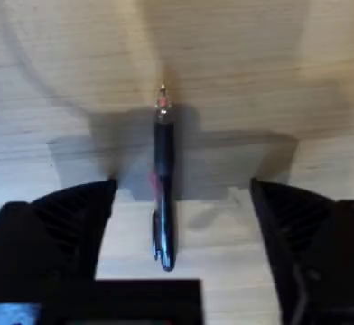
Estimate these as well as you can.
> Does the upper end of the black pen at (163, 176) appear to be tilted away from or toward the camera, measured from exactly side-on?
Toward
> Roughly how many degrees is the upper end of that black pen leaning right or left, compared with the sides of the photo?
0°
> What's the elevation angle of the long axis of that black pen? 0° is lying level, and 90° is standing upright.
1°
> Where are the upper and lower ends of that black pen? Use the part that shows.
(164, 85) and (163, 270)
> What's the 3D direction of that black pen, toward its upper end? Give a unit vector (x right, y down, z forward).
x=0.03, y=-0.81, z=-0.58
